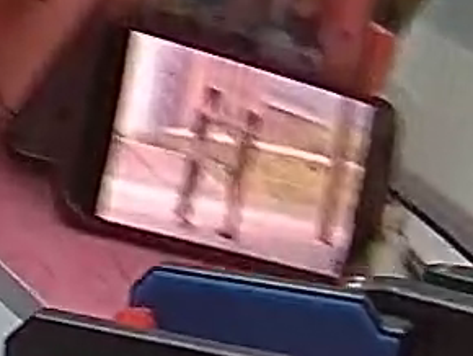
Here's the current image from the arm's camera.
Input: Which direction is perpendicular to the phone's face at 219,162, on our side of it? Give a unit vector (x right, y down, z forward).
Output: (0.52, 0.05, -0.85)
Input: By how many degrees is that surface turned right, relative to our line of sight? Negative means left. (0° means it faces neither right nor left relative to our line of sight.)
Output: 31
